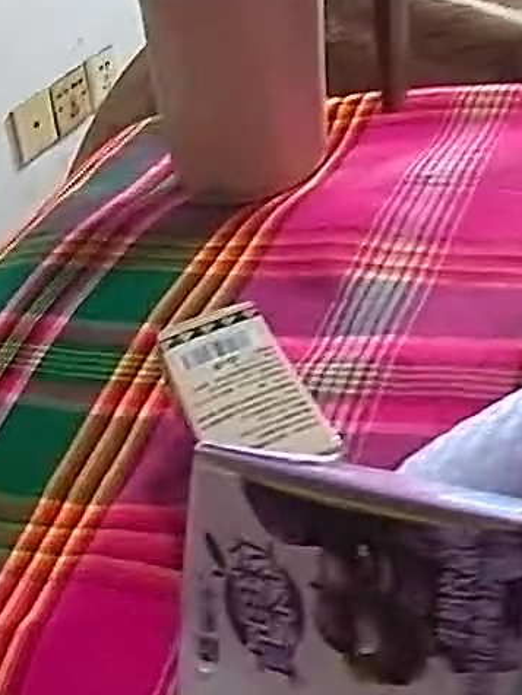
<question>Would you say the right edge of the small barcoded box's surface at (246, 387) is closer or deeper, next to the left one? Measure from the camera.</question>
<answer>closer</answer>
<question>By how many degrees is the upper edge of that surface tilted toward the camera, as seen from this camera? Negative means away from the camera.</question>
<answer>-52</answer>
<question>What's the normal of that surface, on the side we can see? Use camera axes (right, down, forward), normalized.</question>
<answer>x=-0.17, y=-0.80, z=-0.57</answer>
